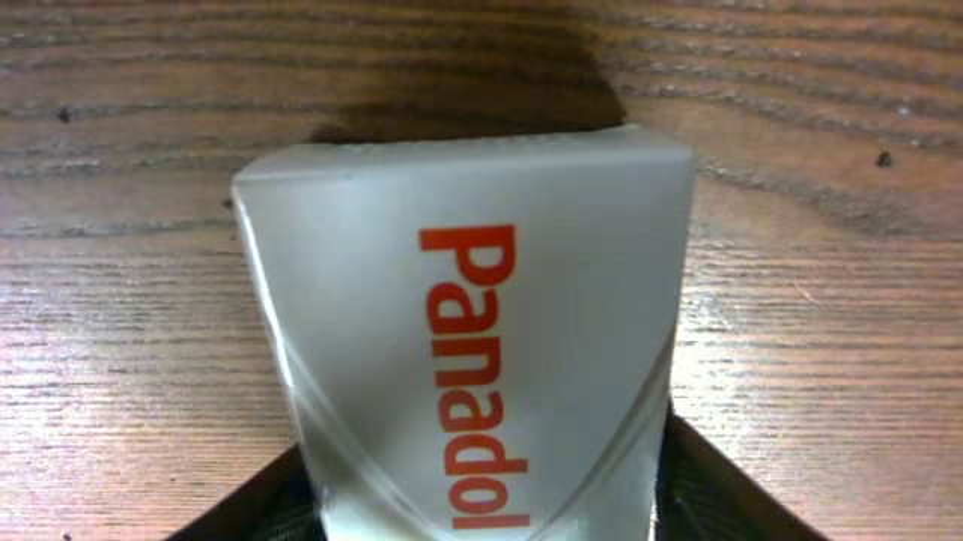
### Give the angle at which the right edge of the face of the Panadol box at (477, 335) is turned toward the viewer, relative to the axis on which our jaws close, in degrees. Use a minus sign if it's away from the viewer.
-2

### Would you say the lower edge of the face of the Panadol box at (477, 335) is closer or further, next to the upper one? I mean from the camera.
Further

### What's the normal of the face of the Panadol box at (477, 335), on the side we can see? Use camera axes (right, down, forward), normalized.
[0.03, 0.34, -0.94]

